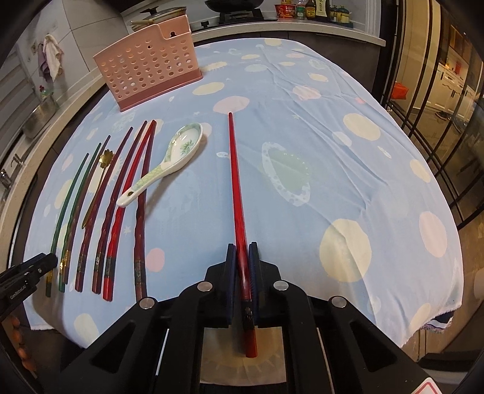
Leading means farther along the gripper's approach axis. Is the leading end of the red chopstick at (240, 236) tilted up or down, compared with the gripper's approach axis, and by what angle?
Up by 42 degrees
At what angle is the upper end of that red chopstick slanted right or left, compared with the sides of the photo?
Left by 5 degrees
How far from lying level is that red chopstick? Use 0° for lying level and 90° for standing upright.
3 degrees
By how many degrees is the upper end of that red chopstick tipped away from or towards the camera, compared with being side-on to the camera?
Away by 38 degrees
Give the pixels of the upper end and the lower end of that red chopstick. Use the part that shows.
(230, 112) and (251, 357)
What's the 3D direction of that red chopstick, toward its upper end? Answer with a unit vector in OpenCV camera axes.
x=-0.08, y=-0.81, z=0.58
